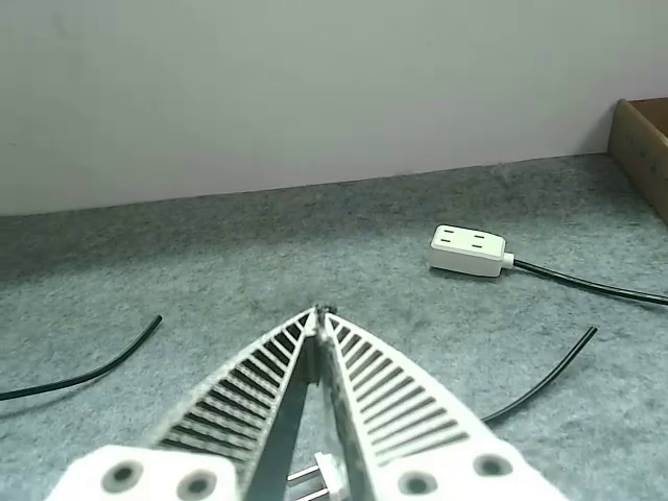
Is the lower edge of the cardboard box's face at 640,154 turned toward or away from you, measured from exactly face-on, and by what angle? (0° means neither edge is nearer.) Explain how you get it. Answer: Normal (right, down, forward): [-0.98, 0.04, 0.18]
Result: away by 3°
